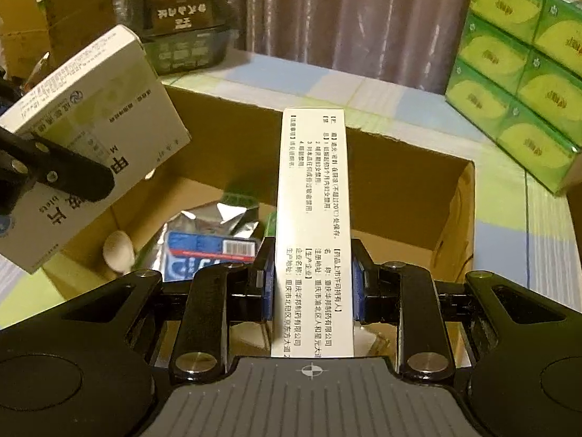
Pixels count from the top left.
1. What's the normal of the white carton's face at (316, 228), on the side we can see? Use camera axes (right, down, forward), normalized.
(-0.04, -0.42, -0.91)
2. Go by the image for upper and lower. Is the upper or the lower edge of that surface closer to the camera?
Lower
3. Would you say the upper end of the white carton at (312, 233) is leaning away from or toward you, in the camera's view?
Away
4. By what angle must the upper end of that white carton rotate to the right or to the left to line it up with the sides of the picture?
Turn it 1° right
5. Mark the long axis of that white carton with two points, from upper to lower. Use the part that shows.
(310, 108) and (314, 357)
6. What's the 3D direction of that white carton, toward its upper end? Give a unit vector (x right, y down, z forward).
(0.01, -0.91, 0.42)
